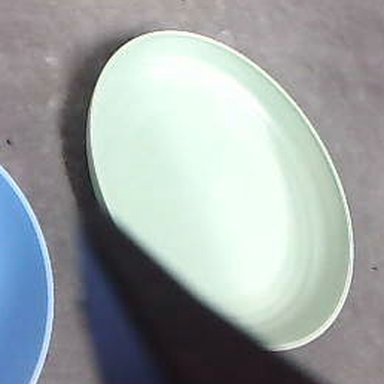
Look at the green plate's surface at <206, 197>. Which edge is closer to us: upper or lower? The lower edge
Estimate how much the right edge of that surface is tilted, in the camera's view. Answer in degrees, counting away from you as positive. 44
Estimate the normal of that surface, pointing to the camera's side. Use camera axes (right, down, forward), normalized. (0.64, -0.33, -0.69)
